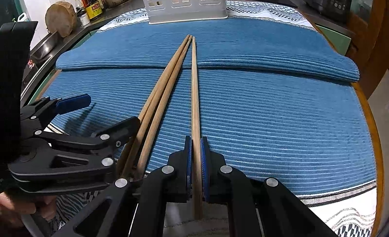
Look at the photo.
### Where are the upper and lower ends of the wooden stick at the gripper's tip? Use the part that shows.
(193, 37) and (198, 219)

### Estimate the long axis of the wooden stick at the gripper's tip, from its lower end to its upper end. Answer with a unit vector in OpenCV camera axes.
x=-0.02, y=-0.85, z=0.52

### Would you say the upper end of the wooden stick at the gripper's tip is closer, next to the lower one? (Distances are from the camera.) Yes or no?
no

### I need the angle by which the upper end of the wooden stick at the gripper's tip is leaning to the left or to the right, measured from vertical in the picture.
1 degree left

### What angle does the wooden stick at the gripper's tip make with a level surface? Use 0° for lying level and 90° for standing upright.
1 degree

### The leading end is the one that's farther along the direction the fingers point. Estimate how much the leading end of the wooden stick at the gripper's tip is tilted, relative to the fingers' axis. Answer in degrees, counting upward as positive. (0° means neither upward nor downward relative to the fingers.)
38

